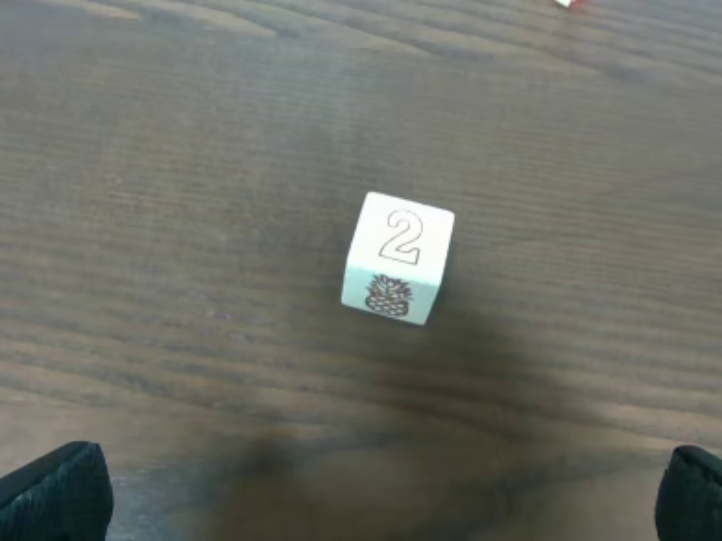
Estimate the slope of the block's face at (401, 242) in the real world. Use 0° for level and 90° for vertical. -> 3 degrees
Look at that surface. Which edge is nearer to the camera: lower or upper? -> The lower edge
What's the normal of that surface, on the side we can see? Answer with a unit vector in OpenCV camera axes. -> x=0.04, y=-0.48, z=-0.88
